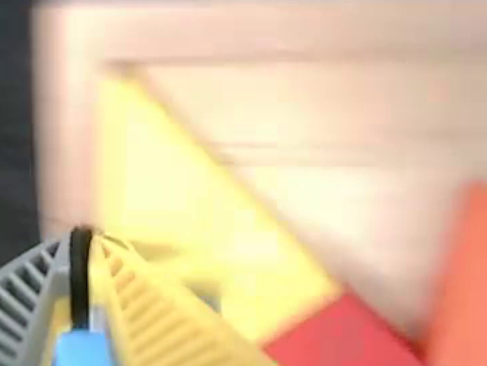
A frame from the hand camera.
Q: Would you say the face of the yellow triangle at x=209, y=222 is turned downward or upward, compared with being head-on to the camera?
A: Down.
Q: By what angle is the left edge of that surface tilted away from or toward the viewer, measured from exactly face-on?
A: Toward by 6 degrees.
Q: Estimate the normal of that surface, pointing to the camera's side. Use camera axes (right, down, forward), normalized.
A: x=0.14, y=0.48, z=-0.87
